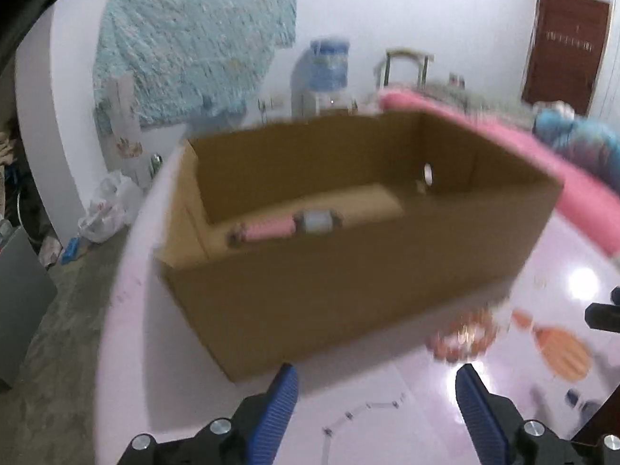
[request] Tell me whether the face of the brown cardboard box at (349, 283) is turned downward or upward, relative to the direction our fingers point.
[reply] Downward
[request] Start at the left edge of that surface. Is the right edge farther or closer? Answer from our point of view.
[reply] Farther
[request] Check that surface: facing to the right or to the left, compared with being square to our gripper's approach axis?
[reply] To the right
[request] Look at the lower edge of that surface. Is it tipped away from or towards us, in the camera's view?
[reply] Away from us
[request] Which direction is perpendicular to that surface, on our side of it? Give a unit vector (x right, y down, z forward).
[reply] (0.30, 0.58, -0.76)
